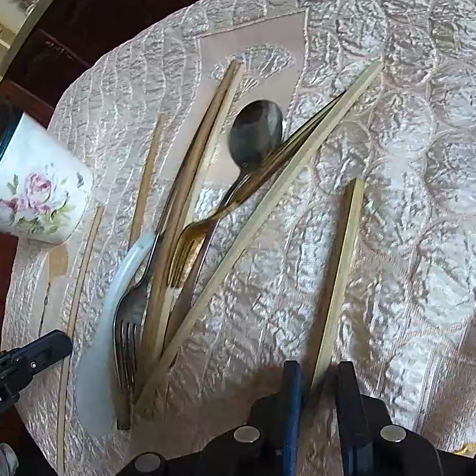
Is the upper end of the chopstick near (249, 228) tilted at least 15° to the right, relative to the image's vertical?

Yes.

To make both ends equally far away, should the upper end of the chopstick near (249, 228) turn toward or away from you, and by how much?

0°.

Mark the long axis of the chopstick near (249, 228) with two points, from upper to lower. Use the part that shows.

(381, 62) and (139, 410)

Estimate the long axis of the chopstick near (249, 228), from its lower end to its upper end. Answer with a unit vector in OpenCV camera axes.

x=0.56, y=-0.83, z=-0.04

